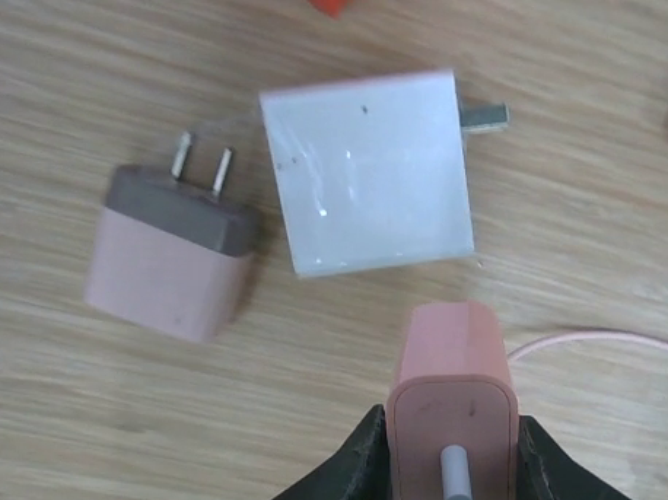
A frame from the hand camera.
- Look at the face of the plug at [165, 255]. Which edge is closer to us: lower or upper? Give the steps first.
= Normal (right, down, forward): [-0.14, 0.17, -0.98]
Result: upper
